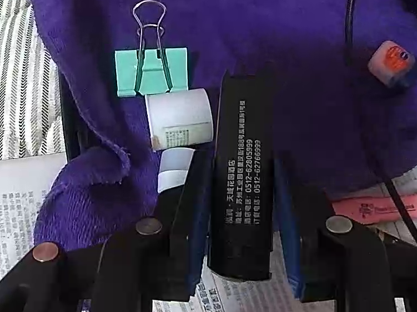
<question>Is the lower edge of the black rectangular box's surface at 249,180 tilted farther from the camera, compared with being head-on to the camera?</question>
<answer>No.</answer>
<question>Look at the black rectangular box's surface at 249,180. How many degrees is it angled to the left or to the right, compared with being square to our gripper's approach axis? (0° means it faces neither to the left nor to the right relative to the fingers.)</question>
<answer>Right by 6 deg.</answer>
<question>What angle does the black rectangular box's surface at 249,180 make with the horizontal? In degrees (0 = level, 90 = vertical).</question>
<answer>5 deg.</answer>
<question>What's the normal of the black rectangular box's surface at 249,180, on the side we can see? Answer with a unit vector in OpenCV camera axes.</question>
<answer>(0.00, -0.28, -0.96)</answer>
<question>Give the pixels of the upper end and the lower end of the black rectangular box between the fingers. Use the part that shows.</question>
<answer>248,72 and 239,281</answer>
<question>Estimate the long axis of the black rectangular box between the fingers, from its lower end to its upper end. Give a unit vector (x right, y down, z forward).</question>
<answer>(0.08, -0.96, 0.28)</answer>
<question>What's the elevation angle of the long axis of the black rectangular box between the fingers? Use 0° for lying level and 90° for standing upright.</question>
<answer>3 deg.</answer>
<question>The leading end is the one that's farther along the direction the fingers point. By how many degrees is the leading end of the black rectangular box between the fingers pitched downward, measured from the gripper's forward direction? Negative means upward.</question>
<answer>-45</answer>
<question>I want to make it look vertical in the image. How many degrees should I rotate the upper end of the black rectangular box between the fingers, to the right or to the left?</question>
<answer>Turn it left by 2 deg.</answer>
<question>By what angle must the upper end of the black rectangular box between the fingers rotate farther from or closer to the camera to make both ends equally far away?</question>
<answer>Turn it closer to the camera by 14 deg.</answer>
